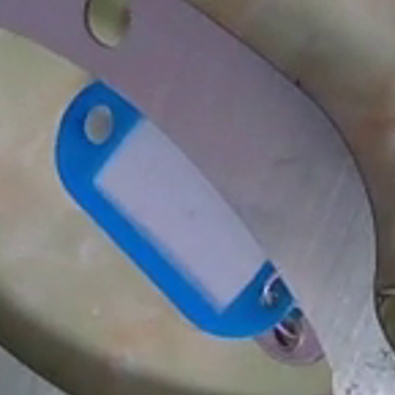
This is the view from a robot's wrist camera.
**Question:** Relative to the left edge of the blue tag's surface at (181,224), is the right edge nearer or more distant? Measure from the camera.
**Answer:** Nearer

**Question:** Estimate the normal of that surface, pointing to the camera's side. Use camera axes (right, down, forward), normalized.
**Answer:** (-0.52, 0.08, -0.85)

